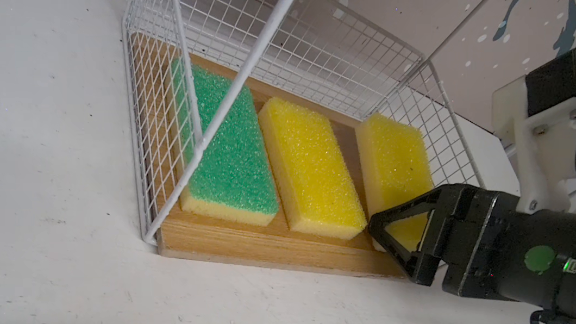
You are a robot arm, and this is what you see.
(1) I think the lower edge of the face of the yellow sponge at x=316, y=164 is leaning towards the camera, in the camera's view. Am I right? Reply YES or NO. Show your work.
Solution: Normal (right, down, forward): x=0.58, y=-0.64, z=-0.51
Result: YES
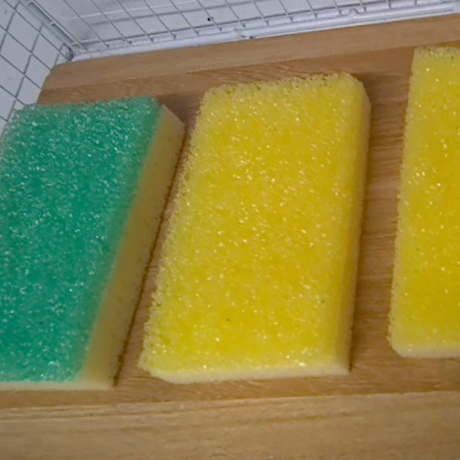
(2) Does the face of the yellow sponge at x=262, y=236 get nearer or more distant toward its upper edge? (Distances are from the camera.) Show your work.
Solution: Normal (right, down, forward): x=-0.50, y=-0.48, z=-0.72
Result: more distant
